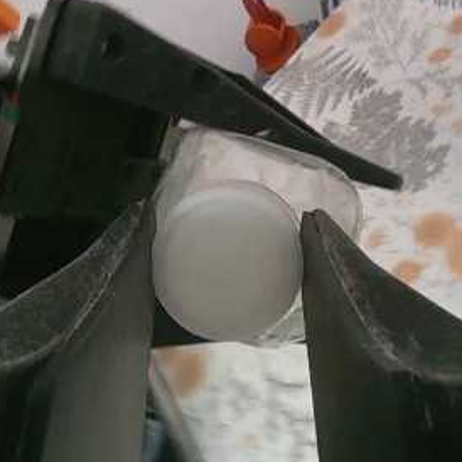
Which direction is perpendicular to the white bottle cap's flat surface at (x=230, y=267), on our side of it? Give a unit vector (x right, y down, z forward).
x=0.10, y=0.31, z=-0.94
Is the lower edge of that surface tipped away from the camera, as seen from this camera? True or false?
true
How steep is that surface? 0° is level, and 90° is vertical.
70°
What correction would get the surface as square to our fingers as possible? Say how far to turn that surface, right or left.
turn it 9° left
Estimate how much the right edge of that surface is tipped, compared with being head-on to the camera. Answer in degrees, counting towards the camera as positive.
-6
